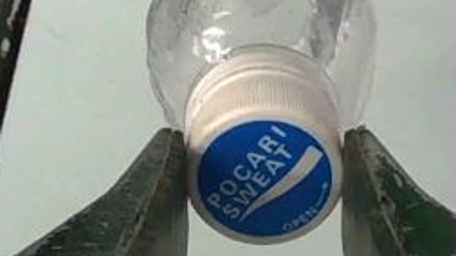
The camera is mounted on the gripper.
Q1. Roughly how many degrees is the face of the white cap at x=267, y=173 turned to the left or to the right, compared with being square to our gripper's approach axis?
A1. To the right by 1 deg.

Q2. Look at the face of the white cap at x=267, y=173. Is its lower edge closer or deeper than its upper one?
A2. Deeper.

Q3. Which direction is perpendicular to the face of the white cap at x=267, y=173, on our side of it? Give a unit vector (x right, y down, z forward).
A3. (-0.04, 0.44, -0.90)

